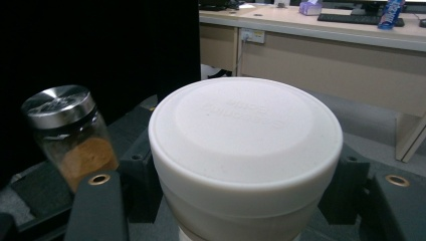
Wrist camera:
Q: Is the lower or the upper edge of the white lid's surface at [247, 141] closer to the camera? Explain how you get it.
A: Normal (right, down, forward): x=0.00, y=-0.79, z=-0.61
Result: lower
